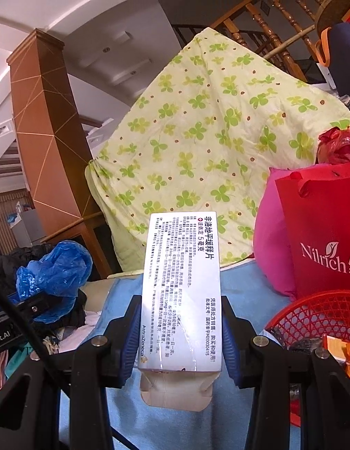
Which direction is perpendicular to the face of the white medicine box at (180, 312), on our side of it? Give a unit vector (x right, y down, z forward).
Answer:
x=-0.13, y=-0.55, z=-0.82
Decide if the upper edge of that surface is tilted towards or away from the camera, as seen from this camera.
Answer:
Away from the camera.
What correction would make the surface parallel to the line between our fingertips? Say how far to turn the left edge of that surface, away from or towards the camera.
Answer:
Turn it 7 degrees towards the camera.
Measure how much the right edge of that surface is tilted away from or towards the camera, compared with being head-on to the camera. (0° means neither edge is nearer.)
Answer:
6 degrees towards the camera.
